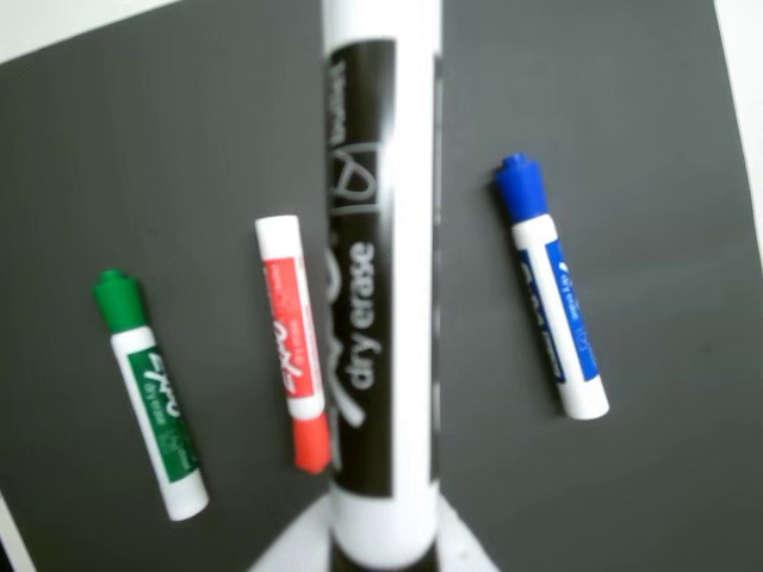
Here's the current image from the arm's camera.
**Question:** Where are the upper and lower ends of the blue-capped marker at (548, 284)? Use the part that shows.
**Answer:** (512, 155) and (586, 420)

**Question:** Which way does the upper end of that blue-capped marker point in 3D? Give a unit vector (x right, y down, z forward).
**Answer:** (-0.30, -0.95, -0.08)

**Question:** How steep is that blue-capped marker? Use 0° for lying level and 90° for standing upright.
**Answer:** 1°

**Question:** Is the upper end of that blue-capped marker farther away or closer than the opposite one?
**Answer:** closer

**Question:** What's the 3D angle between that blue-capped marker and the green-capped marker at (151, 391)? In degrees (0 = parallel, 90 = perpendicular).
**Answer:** 2°

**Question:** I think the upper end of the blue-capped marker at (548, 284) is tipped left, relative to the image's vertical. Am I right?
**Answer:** yes

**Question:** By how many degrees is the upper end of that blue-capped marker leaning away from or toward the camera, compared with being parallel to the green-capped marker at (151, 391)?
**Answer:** 1° toward the camera

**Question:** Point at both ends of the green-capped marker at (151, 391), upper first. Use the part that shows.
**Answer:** (108, 270) and (194, 515)

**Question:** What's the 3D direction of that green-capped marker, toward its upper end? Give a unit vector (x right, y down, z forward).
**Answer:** (-0.27, -0.96, -0.08)

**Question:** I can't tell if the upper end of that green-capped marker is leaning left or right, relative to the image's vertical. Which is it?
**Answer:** left

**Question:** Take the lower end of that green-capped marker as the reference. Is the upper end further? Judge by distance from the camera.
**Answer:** no

